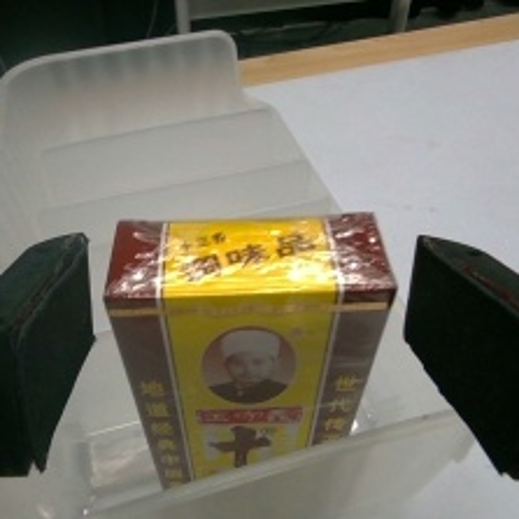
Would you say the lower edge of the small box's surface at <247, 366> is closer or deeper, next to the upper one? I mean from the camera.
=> deeper
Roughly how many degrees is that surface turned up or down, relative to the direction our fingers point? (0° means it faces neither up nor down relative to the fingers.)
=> 21° down
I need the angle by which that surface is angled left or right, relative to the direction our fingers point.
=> 2° right
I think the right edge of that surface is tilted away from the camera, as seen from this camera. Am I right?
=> yes
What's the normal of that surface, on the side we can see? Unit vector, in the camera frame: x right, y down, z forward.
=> x=0.11, y=0.67, z=-0.73
